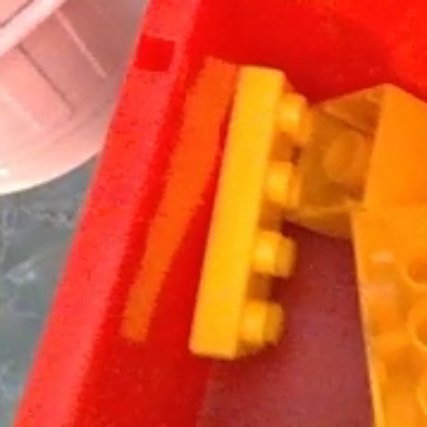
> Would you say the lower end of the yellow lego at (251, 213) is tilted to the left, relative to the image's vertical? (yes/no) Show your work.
Ends: lower (227, 357); upper (275, 70)
Result: Yes
